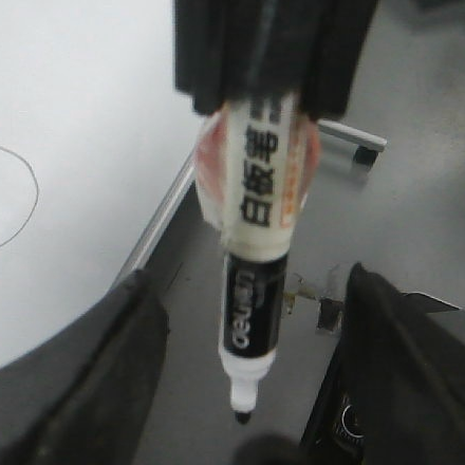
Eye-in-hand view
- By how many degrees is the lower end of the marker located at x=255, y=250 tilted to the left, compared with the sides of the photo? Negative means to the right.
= 5
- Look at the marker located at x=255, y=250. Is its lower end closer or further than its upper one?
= further
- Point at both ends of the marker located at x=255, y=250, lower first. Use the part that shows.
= x=239, y=423 and x=271, y=91
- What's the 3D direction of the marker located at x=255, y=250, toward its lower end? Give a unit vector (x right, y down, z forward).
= [-0.04, 0.75, 0.66]
